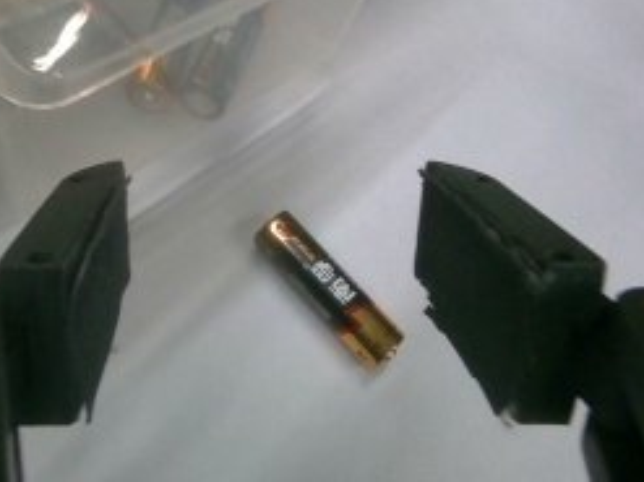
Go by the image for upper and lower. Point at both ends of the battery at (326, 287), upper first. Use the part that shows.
(268, 221) and (390, 357)

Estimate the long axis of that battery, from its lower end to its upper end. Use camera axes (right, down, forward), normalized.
[-0.67, -0.74, 0.09]

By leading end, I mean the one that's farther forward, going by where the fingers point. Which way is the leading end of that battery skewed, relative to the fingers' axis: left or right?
left

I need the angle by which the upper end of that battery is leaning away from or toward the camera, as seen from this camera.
away by 2°

